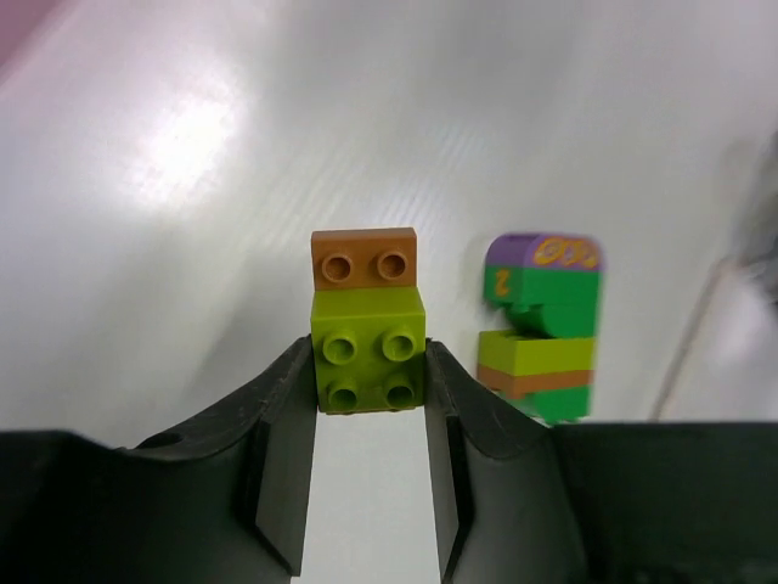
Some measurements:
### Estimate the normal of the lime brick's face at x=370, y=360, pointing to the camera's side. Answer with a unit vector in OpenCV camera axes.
(0.08, 0.31, -0.95)

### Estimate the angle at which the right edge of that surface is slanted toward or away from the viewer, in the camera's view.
3 degrees away

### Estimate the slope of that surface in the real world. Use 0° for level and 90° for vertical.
26 degrees

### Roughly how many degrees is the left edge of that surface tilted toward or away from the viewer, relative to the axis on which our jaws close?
5 degrees toward

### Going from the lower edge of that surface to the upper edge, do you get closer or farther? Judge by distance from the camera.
Closer

